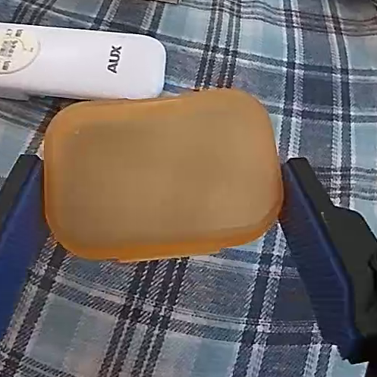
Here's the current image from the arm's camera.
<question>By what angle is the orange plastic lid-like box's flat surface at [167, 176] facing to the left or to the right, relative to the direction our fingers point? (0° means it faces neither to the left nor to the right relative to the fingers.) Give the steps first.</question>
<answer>Normal (right, down, forward): x=0.03, y=-0.13, z=-0.99
Fingers: x=-0.06, y=-0.54, z=0.84
Result: To the left by 3 degrees.</answer>
